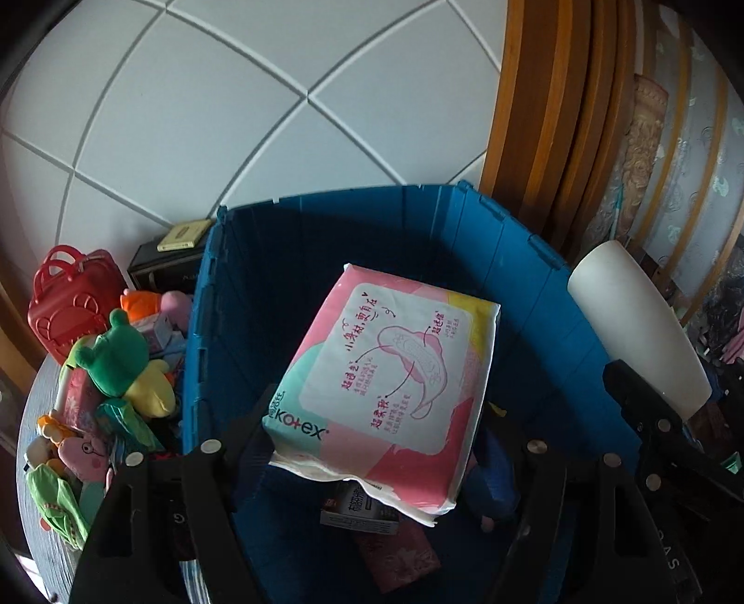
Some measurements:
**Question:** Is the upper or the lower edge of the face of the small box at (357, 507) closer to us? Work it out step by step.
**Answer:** Normal (right, down, forward): x=0.15, y=-0.99, z=0.02
Result: lower

